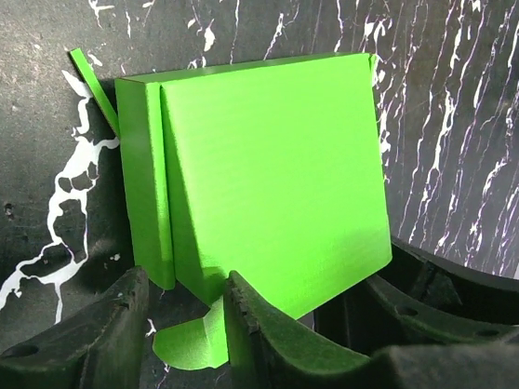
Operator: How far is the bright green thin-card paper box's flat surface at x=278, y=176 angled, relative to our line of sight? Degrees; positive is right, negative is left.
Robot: 44
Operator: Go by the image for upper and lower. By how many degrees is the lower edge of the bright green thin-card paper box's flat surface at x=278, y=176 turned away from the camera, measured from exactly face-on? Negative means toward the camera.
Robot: 6
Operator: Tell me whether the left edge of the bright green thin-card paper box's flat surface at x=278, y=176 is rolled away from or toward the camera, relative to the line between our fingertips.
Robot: Toward.
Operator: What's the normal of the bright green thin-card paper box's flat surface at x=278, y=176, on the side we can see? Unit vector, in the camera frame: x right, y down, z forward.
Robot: x=0.66, y=0.11, z=-0.74
